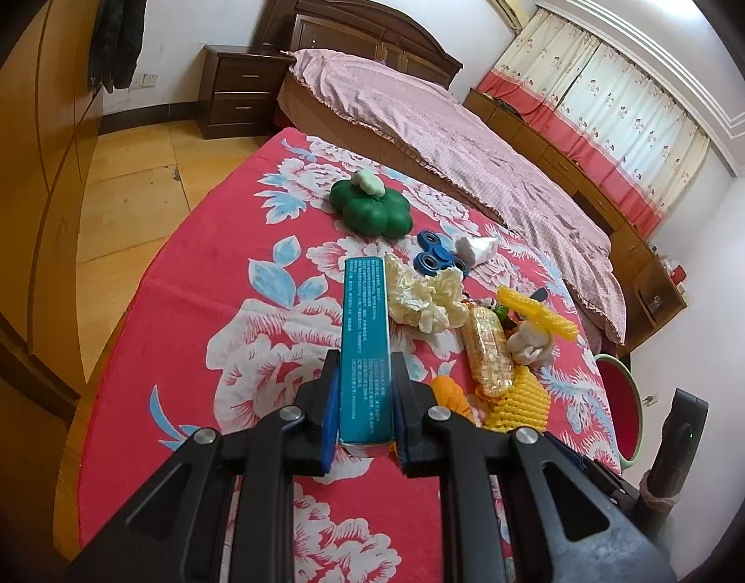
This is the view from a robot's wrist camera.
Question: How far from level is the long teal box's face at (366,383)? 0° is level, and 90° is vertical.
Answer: 25 degrees.

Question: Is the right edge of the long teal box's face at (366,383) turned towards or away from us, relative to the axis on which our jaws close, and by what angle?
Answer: Towards us by 3 degrees.

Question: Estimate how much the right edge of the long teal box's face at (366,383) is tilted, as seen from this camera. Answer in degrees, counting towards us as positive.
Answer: 3

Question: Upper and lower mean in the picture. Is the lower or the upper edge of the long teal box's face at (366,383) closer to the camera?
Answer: The lower edge.

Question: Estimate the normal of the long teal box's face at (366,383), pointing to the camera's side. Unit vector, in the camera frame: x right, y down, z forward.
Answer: [-0.03, -0.57, -0.82]

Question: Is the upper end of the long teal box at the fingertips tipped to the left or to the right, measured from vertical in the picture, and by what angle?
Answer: To the left by 1 degree.

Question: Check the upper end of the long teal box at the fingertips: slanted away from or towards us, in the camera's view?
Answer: Away from us.

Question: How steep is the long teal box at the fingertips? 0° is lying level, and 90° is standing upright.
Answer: 3 degrees.

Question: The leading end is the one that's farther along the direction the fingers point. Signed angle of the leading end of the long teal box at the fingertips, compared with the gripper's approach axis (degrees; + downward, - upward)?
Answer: -38

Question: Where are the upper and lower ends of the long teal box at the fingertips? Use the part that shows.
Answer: (364,256) and (368,454)

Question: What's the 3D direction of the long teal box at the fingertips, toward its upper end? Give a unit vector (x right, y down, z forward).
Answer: [-0.03, -0.81, 0.58]

